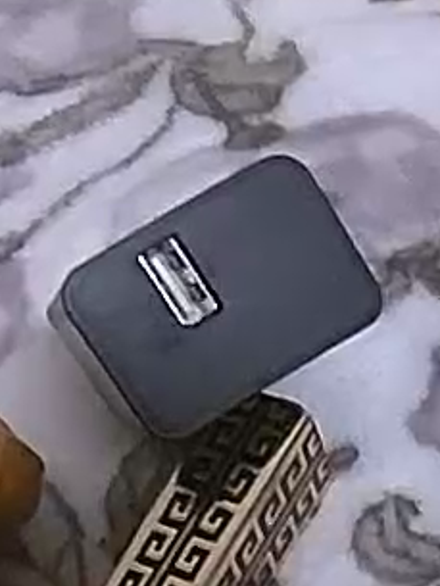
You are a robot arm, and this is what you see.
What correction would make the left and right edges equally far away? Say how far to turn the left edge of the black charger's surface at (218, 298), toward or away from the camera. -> Turn it 13° away from the camera
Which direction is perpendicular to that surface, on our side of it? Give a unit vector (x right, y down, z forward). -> [0.22, -0.11, -0.97]
